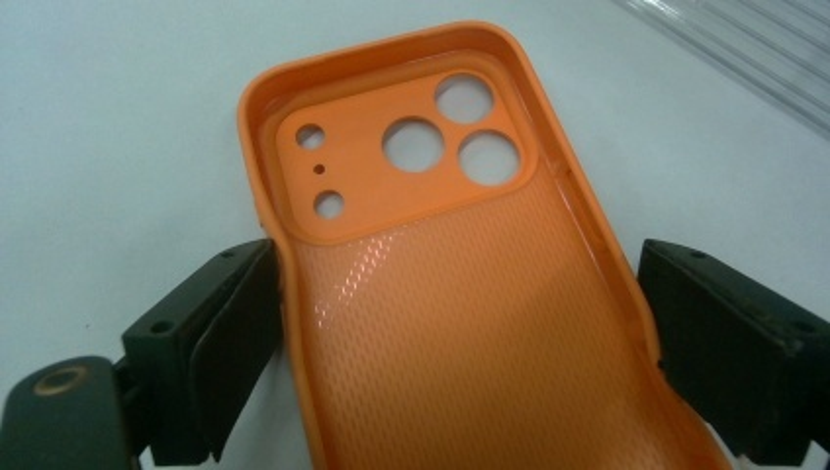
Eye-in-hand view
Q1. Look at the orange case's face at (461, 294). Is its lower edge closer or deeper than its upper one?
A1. closer

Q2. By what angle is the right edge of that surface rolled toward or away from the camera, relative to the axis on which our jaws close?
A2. toward the camera by 1 degree

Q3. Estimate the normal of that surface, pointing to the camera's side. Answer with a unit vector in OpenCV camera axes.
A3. x=-0.01, y=-0.33, z=-0.94

